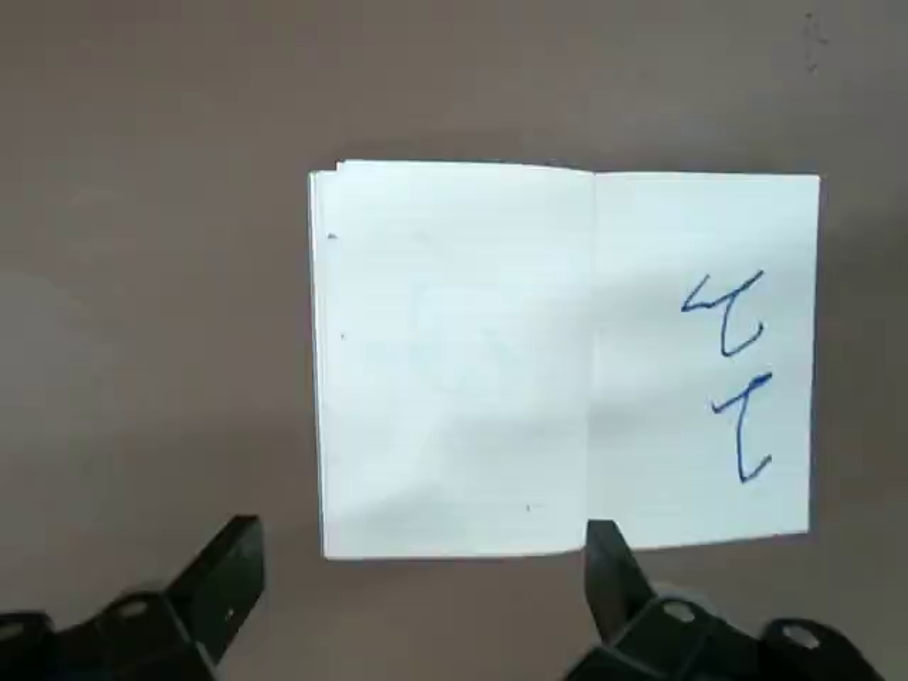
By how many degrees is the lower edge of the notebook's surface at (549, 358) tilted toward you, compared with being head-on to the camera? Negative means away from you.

-7

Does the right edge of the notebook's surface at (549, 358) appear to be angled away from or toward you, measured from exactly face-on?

away

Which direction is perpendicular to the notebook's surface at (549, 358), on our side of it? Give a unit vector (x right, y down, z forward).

(0.08, 0.08, -0.99)

